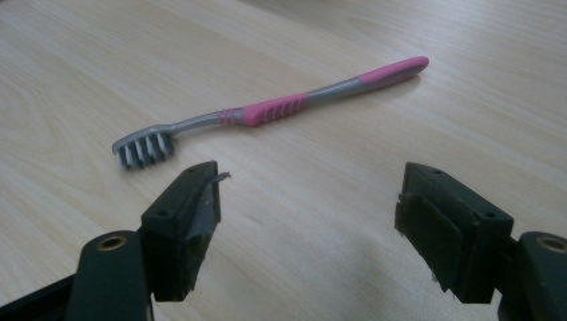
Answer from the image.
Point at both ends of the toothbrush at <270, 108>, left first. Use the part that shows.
<112, 150> and <429, 66>
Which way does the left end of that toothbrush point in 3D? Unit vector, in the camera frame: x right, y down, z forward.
(-0.96, 0.27, -0.09)
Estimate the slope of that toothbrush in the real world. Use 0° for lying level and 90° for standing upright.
0°
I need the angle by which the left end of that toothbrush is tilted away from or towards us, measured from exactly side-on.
7° towards us
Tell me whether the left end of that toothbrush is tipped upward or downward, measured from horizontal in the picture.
downward
